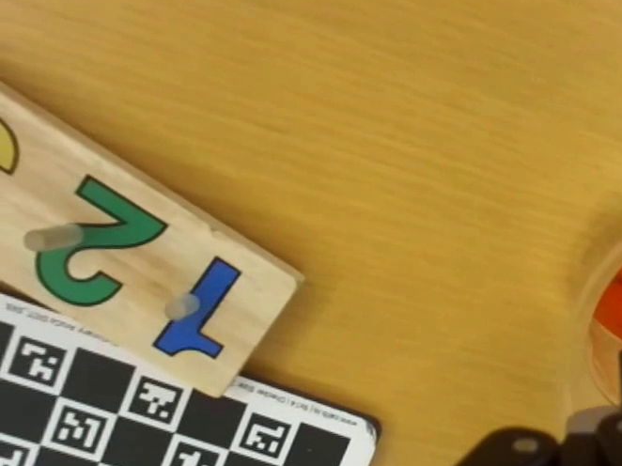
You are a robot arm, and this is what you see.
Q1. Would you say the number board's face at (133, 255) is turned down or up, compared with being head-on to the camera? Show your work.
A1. Normal (right, down, forward): (-0.22, 0.11, -0.97)
Result: Down

